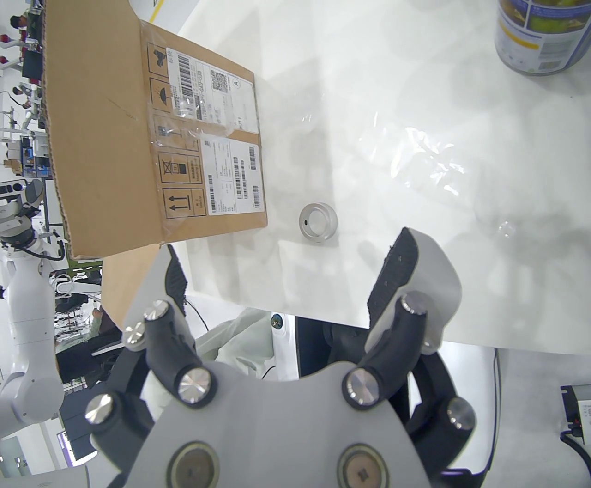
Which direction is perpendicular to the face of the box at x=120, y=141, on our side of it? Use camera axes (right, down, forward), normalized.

x=1.00, y=-0.05, z=-0.08

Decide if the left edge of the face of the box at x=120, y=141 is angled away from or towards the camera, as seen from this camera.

Towards the camera

